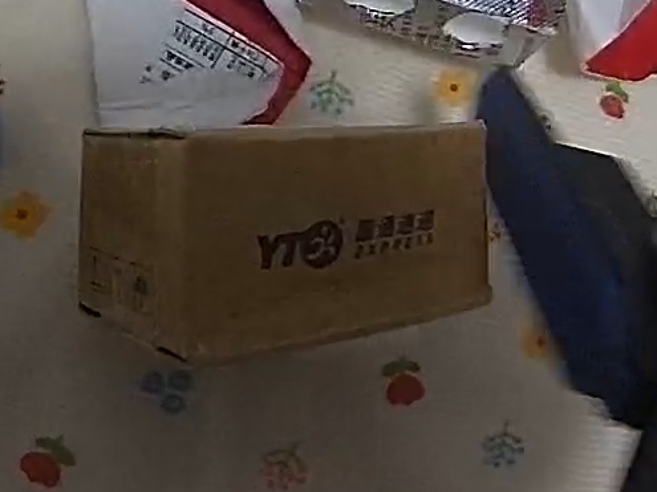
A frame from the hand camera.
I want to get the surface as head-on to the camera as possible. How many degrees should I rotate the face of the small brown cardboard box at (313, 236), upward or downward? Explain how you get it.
Normal (right, down, forward): [0.58, 0.11, -0.81]
Result: turn it 7 degrees upward
